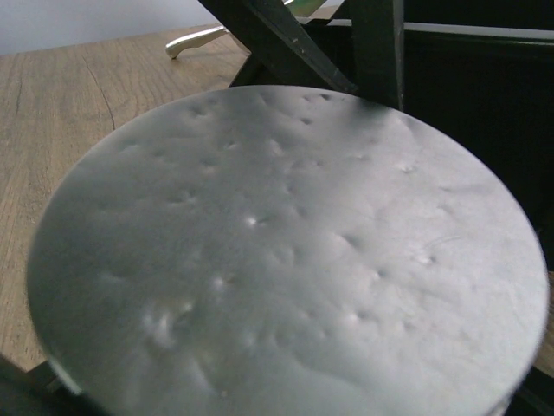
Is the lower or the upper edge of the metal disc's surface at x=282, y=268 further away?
upper
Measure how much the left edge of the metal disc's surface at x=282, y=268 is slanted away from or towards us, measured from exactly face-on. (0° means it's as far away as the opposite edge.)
1 deg towards
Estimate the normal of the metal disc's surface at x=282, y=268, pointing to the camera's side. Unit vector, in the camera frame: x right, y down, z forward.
x=0.00, y=-0.69, z=-0.72
